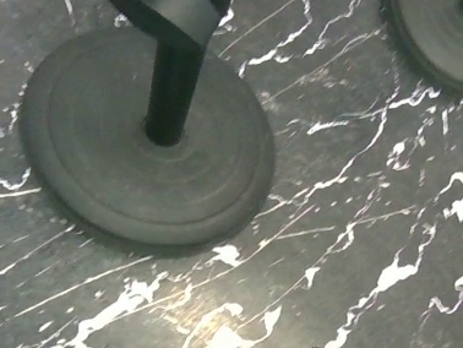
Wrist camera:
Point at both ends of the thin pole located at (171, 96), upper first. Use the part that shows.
(184, 44) and (159, 145)
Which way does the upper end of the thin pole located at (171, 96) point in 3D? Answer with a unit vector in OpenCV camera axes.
(0.23, -0.36, -0.91)
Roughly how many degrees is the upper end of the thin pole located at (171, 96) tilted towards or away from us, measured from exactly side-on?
61 degrees towards us
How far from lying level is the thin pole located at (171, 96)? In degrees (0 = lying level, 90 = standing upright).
85 degrees
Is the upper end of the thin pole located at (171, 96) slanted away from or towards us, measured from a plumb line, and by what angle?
1 degree away from us
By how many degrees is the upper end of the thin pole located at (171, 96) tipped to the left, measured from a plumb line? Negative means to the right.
-5
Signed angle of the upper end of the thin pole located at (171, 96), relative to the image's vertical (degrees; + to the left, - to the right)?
-14
